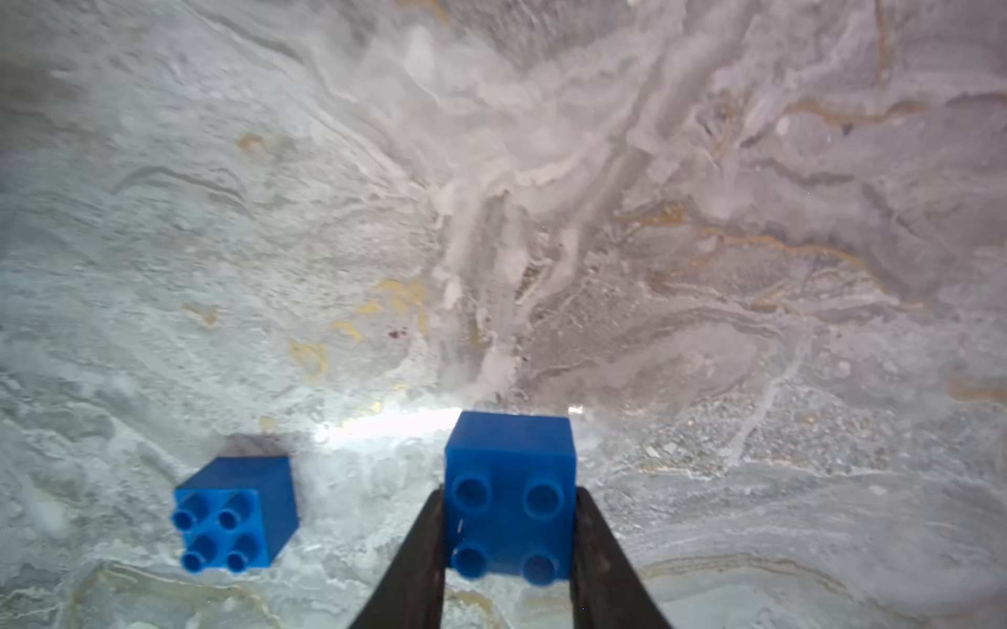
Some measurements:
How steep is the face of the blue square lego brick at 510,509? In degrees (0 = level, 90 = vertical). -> 14 degrees
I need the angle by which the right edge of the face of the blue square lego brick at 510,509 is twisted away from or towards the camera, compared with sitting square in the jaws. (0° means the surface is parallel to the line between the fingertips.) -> 3 degrees towards
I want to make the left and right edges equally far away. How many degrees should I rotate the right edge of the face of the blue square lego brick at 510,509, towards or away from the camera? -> turn it 2 degrees away from the camera
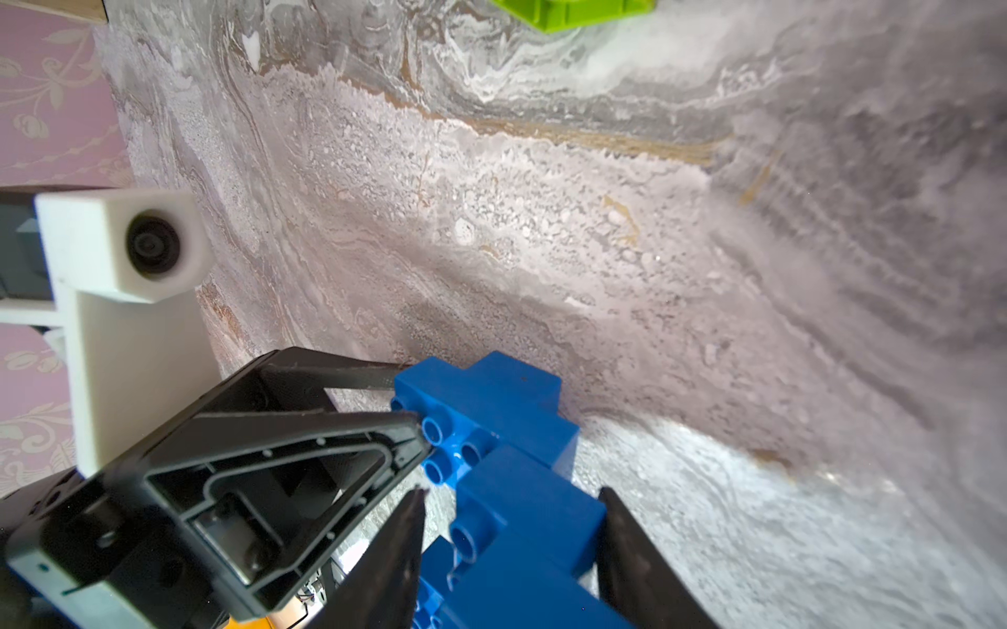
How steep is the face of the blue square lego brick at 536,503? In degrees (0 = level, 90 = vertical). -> 86 degrees
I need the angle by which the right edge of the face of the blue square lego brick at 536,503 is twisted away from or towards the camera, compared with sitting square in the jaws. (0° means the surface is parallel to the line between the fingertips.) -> 1 degree away
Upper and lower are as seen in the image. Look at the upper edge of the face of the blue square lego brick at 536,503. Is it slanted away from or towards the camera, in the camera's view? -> away
